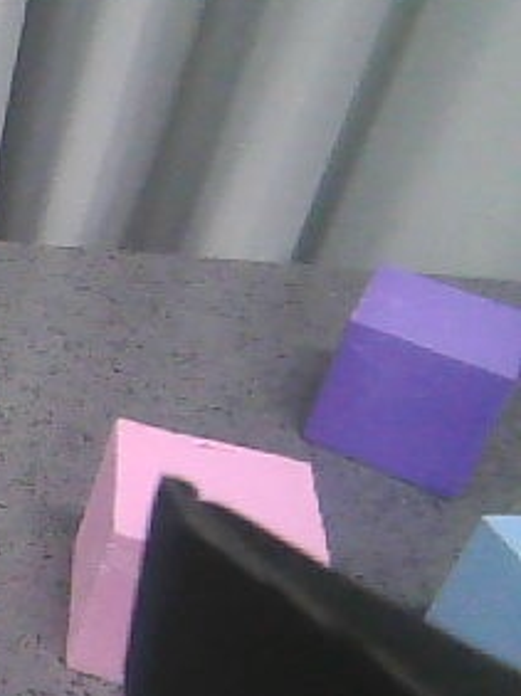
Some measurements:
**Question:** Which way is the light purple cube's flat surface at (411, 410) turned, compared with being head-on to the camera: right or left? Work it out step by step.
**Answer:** Normal (right, down, forward): [-0.27, 0.43, -0.86]
Result: Left

